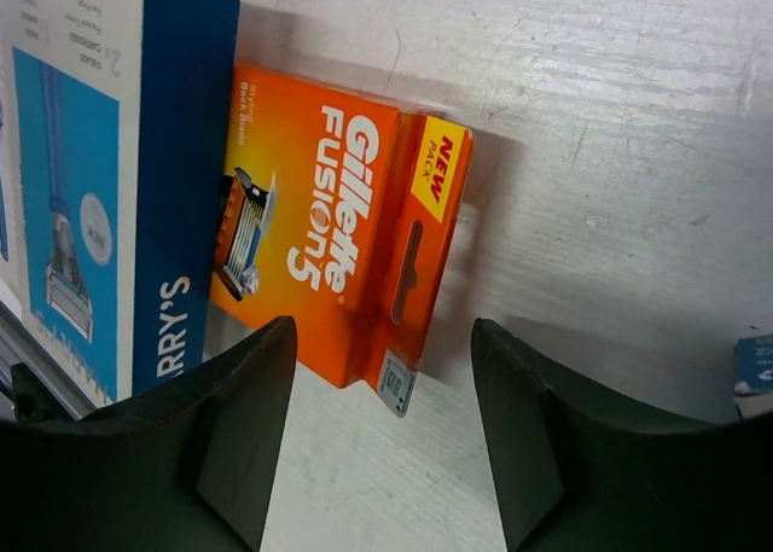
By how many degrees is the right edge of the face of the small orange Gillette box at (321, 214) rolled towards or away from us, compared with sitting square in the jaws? Towards us by 36°.
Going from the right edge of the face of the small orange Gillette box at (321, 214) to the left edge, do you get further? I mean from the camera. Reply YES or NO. YES
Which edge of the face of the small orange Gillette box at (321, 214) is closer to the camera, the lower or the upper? The upper edge.
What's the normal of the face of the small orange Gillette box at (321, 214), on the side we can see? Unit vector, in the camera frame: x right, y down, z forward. [-0.58, 0.22, -0.78]
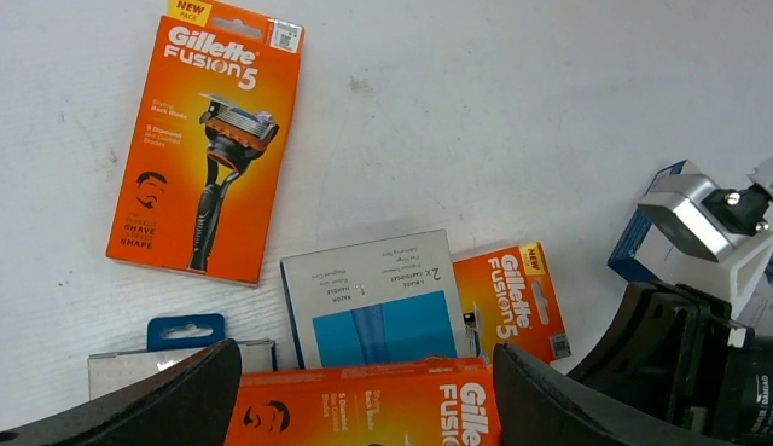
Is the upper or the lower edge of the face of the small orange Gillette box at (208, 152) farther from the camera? The upper edge.
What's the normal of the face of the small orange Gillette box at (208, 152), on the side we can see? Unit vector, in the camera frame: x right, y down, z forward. [0.26, -0.24, -0.94]
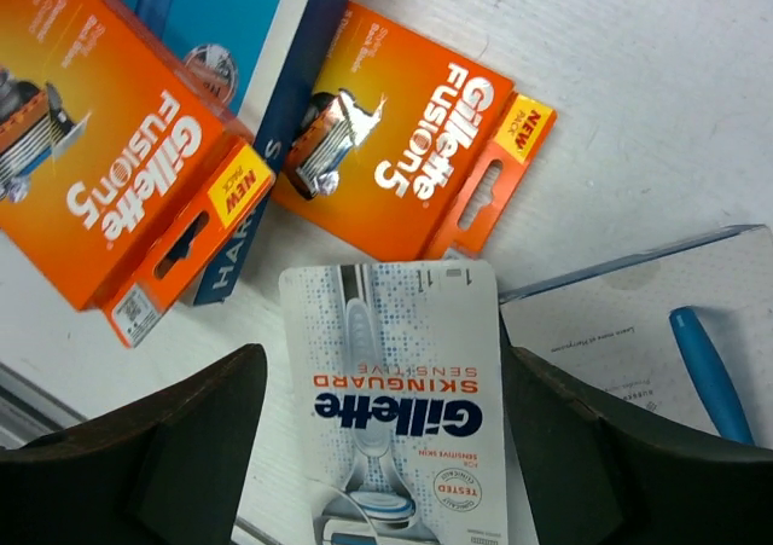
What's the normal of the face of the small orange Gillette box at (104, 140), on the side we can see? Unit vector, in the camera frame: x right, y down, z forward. [-0.19, 0.09, -0.98]
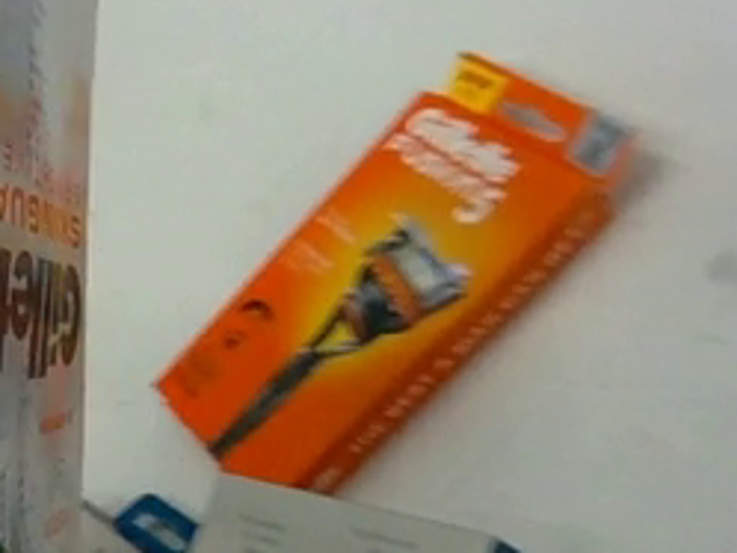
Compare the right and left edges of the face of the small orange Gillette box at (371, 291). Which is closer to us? The right edge.
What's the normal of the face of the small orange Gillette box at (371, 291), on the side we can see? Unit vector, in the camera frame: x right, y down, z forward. [-0.47, -0.48, -0.74]
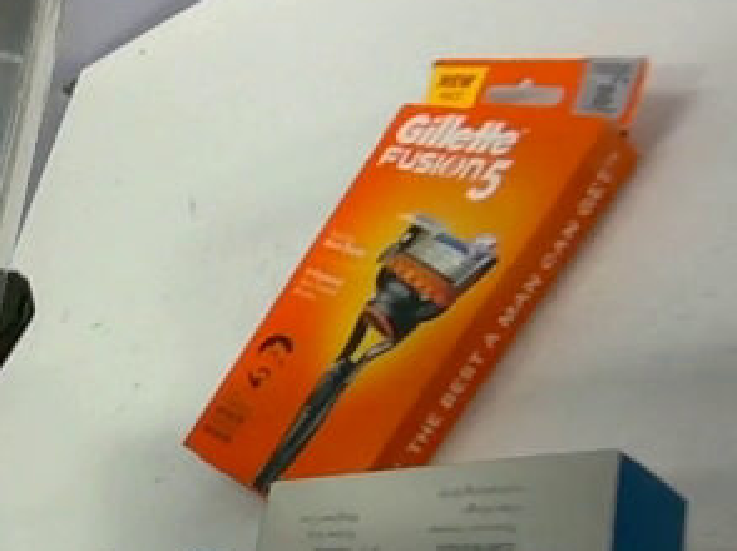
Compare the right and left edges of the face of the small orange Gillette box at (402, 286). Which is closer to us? The right edge.
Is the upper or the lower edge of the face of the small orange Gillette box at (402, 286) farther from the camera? The upper edge.
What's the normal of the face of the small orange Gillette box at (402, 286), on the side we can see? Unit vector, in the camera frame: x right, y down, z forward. [-0.56, -0.52, -0.65]
